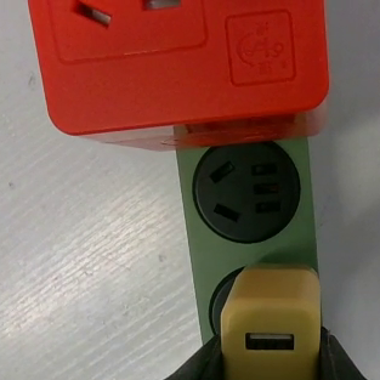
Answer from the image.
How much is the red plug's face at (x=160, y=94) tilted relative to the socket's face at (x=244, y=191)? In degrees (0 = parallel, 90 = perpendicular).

2 degrees

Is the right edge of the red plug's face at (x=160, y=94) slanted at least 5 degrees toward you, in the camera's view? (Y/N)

Y

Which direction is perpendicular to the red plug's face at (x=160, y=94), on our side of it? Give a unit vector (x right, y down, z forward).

x=-0.24, y=0.06, z=-0.97

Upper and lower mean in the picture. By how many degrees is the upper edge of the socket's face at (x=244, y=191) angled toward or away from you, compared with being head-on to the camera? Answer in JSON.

{"direction": "toward", "degrees": 4}

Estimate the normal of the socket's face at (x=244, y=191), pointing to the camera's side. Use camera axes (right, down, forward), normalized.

x=-0.22, y=0.07, z=-0.97

